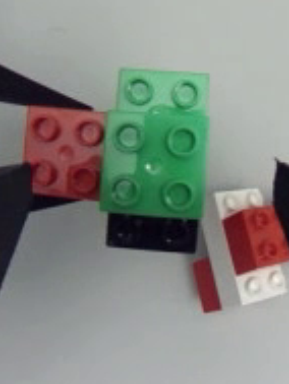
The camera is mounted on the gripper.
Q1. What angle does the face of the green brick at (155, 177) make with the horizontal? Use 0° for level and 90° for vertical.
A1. 27 degrees

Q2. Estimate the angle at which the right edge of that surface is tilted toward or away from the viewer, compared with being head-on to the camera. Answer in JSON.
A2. {"direction": "toward", "degrees": 5}

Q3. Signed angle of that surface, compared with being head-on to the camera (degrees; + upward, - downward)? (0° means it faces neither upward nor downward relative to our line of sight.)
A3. -7

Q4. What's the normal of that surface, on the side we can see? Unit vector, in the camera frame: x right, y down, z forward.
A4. (-0.11, 0.16, -0.98)

